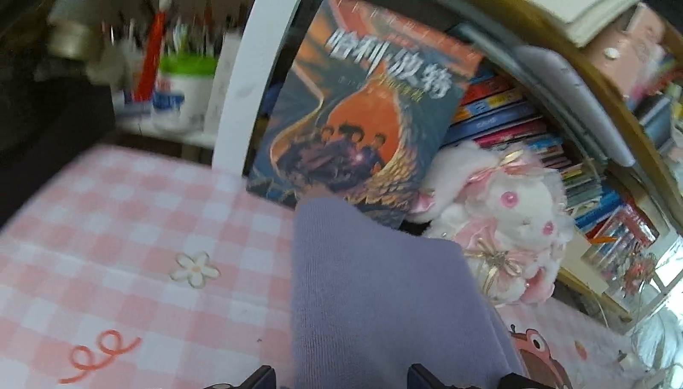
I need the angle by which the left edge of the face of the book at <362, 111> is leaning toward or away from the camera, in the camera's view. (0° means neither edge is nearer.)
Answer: 4 degrees away
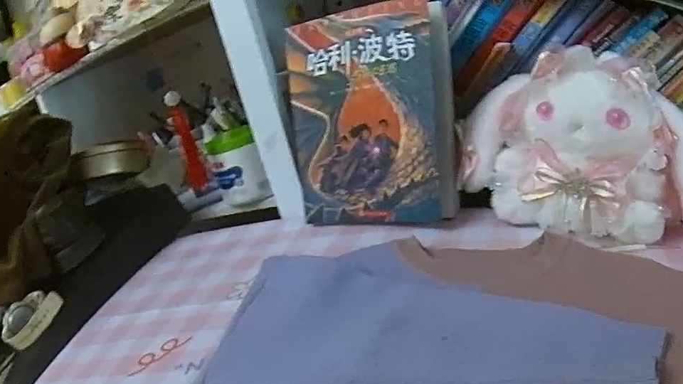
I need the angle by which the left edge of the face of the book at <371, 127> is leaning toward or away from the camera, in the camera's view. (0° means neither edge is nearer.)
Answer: 35 degrees away
